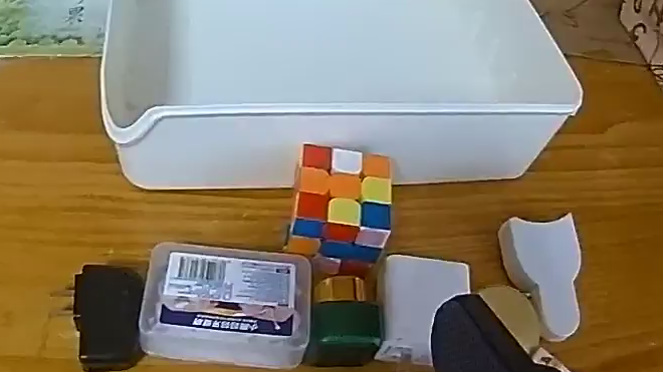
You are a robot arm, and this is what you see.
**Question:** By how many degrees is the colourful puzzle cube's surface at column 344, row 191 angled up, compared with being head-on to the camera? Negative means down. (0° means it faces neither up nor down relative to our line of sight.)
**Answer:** 37

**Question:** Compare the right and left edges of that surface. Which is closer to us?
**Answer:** Left.

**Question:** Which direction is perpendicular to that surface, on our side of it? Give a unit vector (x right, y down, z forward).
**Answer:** [0.19, -0.60, -0.78]

